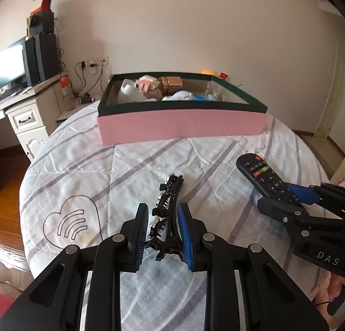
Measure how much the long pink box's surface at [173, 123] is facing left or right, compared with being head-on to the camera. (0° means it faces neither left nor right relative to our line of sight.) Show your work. Normal (right, down, forward): (0.24, 0.65, -0.72)
Result: Right by 16 degrees
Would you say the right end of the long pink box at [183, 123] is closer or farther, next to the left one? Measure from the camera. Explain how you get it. Ends: right [267, 123]; left [98, 133]
Axis, left to right (right, down, forward): (0.97, -0.13, 0.21)
Result: Farther
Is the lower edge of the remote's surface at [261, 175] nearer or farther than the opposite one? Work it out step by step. Normal (right, down, forward): (0.07, -0.72, -0.69)
Result: Nearer
